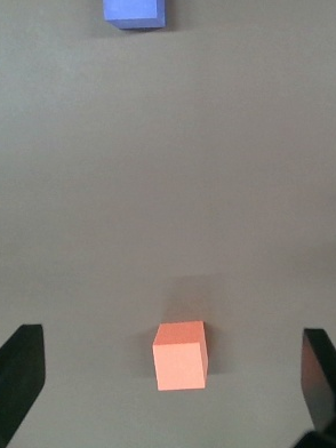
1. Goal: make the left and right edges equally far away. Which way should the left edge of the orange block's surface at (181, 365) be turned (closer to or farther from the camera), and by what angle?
Turn it 7 deg closer to the camera.
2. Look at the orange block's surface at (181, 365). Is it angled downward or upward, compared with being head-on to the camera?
Down.
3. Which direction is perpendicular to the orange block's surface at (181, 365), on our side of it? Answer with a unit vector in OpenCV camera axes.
x=-0.13, y=0.24, z=-0.96
